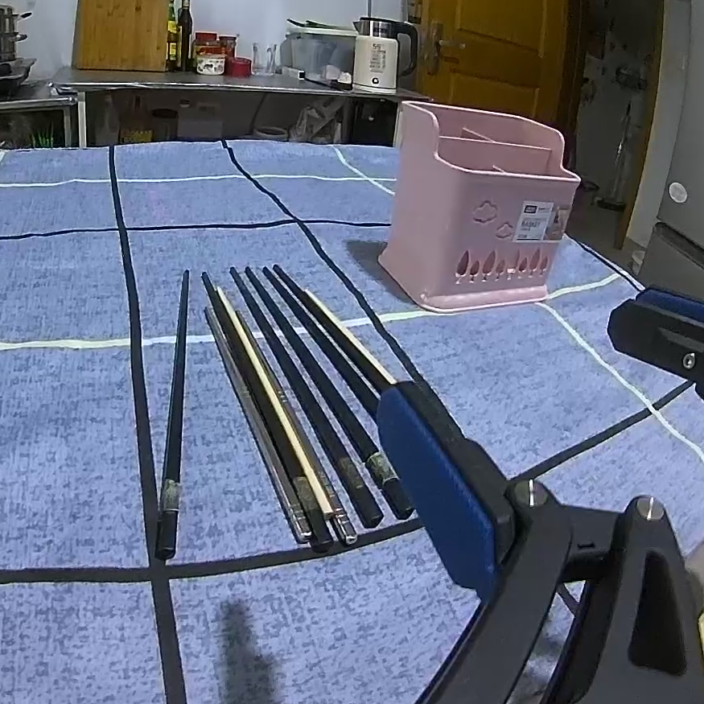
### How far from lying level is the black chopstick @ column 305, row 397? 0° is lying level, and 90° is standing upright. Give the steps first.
Ends: upper column 231, row 268; lower column 377, row 525
Axis, lower to upper (right, down, forward): (-0.46, -0.60, 0.66)
Up: (0.21, -0.78, -0.58)
Result: 1 degree

